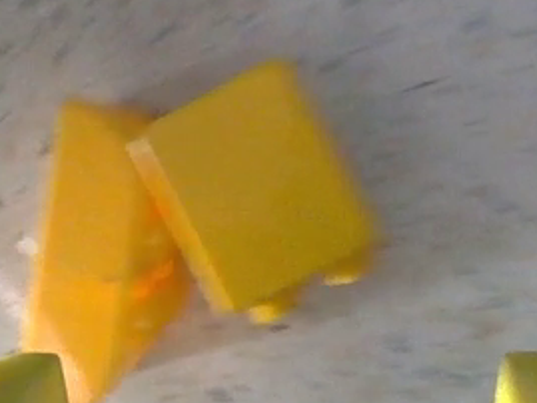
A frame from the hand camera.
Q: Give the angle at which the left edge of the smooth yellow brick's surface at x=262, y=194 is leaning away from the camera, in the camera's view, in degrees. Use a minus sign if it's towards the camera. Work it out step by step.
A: Normal (right, down, forward): x=-0.11, y=0.09, z=-0.99
Result: 7
